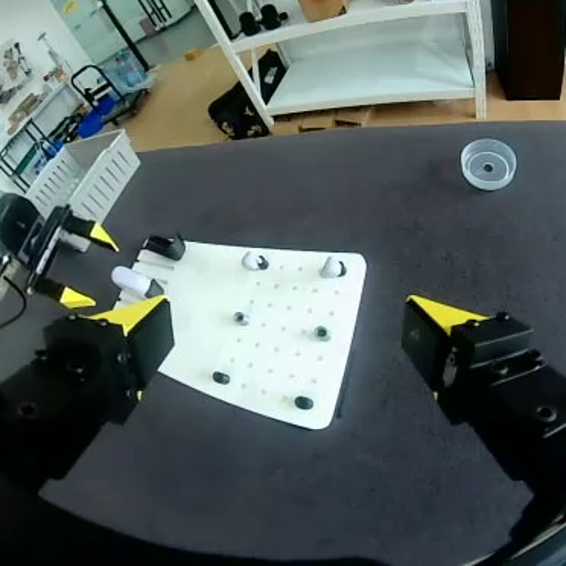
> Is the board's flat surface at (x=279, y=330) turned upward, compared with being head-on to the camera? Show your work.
Normal (right, down, forward): (-0.38, -0.41, -0.83)
Result: Yes.
